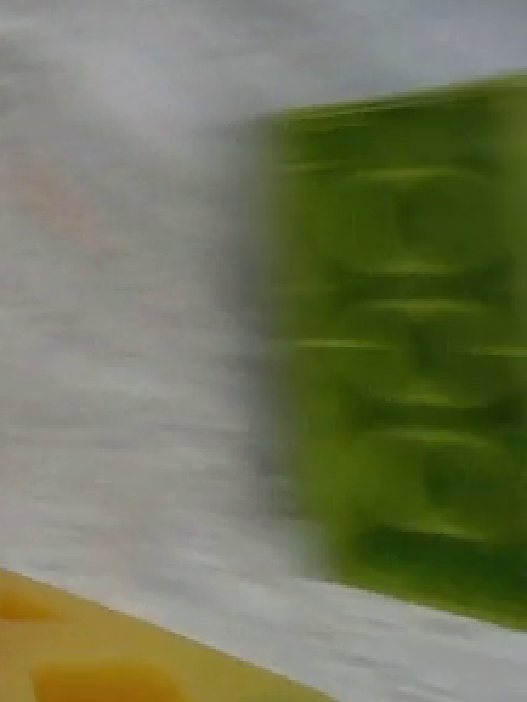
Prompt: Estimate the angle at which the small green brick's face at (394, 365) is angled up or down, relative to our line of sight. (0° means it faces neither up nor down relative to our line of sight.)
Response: 12 deg down

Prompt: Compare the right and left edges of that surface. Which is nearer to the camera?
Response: right

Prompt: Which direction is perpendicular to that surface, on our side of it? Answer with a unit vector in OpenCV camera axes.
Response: (-0.45, 0.18, -0.88)

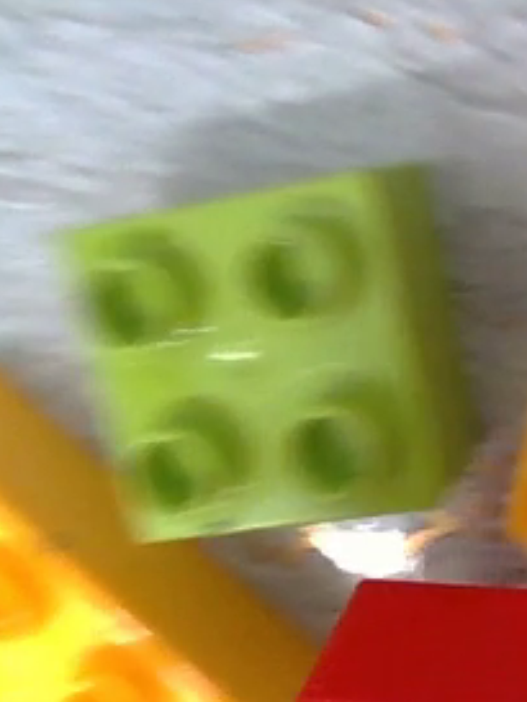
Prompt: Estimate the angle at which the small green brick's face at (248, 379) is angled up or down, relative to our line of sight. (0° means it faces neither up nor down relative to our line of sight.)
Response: 14 deg down

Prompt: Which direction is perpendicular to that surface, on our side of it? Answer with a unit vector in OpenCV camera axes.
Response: (-0.39, 0.20, -0.90)

